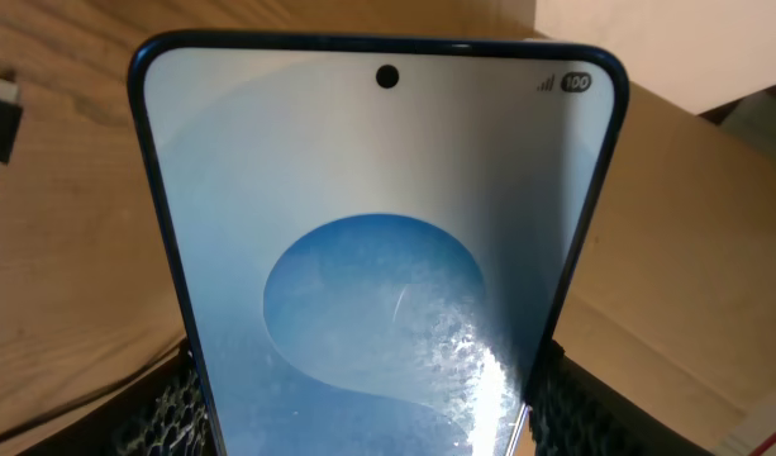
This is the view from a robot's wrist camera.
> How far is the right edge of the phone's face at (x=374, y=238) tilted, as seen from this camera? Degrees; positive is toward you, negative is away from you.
-2
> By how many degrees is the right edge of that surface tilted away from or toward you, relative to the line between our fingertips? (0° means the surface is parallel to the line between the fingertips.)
Away from me by 2 degrees.
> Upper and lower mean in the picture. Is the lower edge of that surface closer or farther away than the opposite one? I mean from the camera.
Farther away.
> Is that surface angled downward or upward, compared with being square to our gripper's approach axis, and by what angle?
Upward by 1 degree.
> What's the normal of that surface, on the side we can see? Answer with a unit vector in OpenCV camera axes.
(0.06, 0.42, -0.90)
